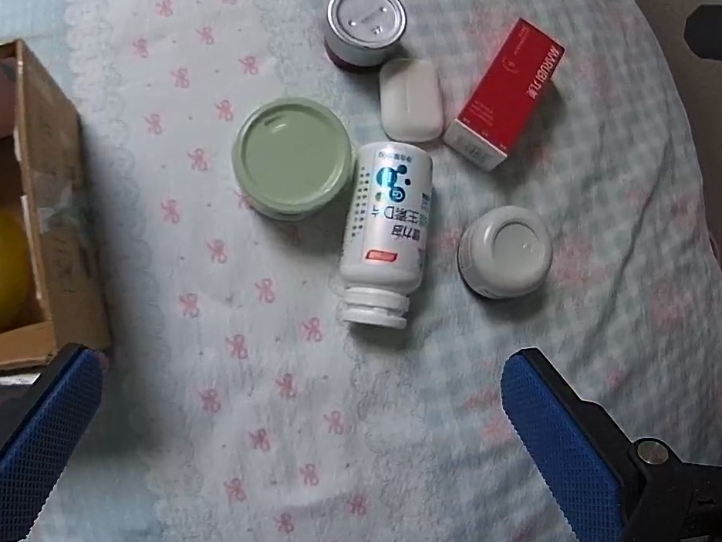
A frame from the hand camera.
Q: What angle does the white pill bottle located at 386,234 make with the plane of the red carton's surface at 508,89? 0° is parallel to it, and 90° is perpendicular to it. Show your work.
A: Ends: upper 400,141; lower 370,326
Axis, lower to upper (right, down, forward): (0.17, -0.98, 0.05)
Other normal: (0.08, -0.05, -1.00)
Result: 1 degree
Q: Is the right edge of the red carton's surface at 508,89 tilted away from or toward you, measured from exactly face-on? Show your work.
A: Normal (right, down, forward): (0.08, -0.05, -1.00)
Result: away
